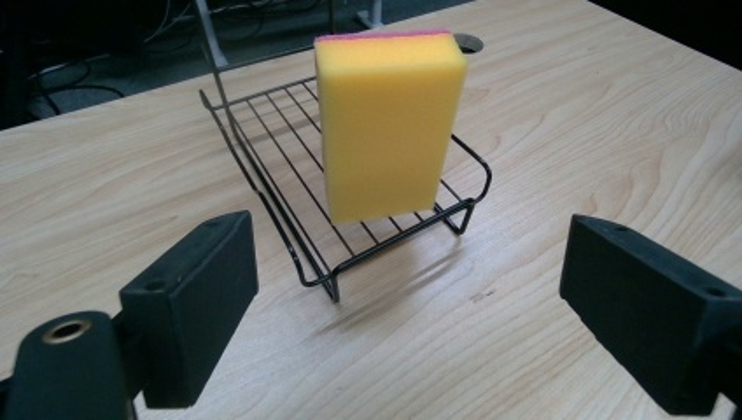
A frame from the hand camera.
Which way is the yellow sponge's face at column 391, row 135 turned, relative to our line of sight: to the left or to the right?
To the right.

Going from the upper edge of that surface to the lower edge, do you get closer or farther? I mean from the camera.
Farther.

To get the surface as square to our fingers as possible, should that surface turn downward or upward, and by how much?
Turn it upward by 32 degrees.

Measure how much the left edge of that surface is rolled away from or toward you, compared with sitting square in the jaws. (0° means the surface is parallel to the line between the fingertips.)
Toward me by 13 degrees.

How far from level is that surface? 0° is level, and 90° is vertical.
88 degrees.

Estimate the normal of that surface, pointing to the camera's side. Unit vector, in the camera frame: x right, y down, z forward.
x=0.22, y=0.74, z=-0.63

